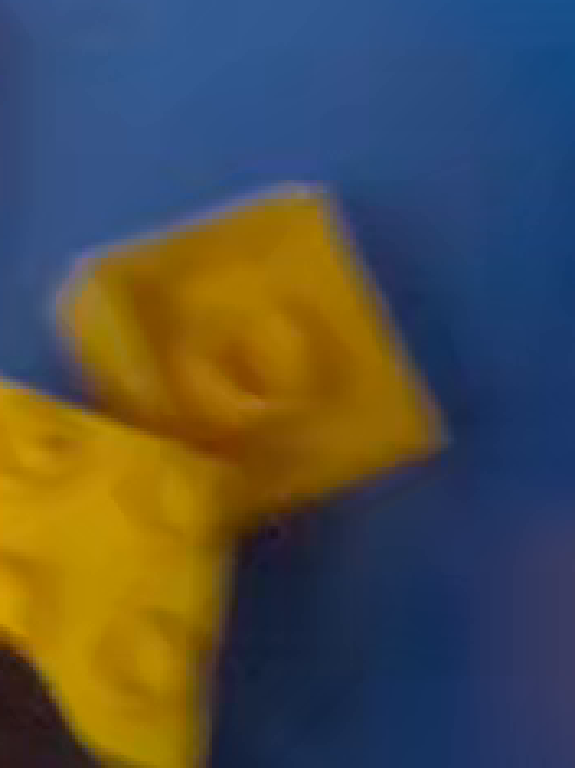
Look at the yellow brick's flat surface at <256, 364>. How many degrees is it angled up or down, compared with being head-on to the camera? 17° up.
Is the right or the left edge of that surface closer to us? The left edge.
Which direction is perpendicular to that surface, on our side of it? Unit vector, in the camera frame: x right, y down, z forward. (0.19, -0.28, -0.94)
